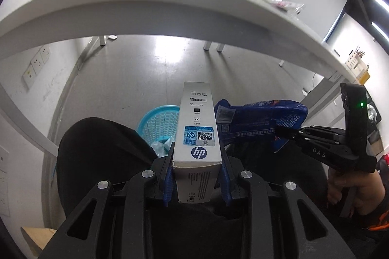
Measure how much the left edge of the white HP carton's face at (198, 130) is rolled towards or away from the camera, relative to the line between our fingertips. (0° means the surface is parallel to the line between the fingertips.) 1 deg towards the camera
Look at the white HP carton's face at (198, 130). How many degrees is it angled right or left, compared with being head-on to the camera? 3 deg right
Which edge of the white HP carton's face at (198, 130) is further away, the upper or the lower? the upper edge
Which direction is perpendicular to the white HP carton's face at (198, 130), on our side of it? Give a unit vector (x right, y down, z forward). [0.02, -0.67, -0.74]
